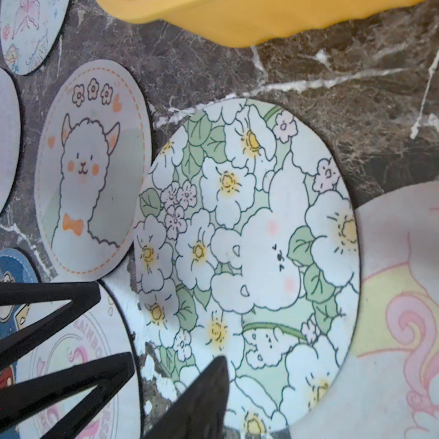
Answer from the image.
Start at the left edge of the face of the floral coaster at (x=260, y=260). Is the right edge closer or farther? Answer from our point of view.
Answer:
closer
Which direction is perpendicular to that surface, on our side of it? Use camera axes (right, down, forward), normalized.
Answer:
x=-0.73, y=0.05, z=-0.68
